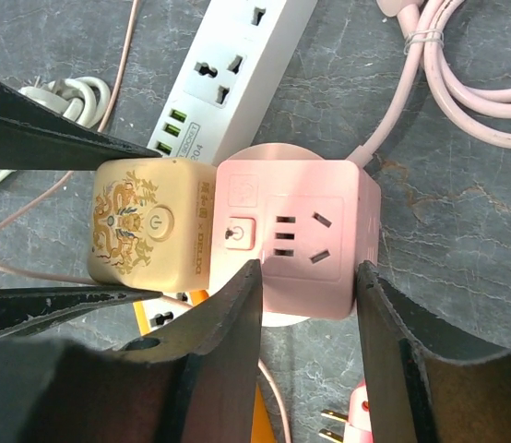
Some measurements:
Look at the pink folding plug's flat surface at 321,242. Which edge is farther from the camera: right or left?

the left edge

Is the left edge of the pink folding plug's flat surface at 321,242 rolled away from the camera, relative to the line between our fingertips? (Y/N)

Y

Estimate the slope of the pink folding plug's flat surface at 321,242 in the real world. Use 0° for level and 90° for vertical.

3°

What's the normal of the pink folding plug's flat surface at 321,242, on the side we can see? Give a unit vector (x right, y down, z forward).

[-0.41, -0.03, -0.91]

